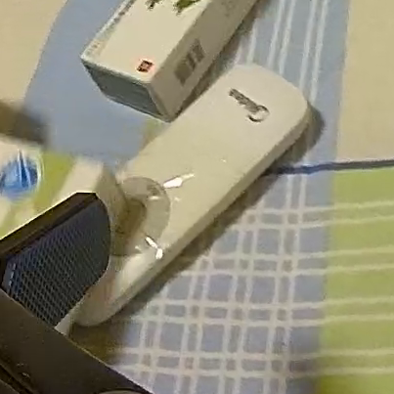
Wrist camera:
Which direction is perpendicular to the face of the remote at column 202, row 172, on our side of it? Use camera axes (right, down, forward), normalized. x=-0.30, y=-0.45, z=-0.84
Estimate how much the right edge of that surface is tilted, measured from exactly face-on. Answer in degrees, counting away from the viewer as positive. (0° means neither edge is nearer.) -19
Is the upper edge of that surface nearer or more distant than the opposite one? More distant
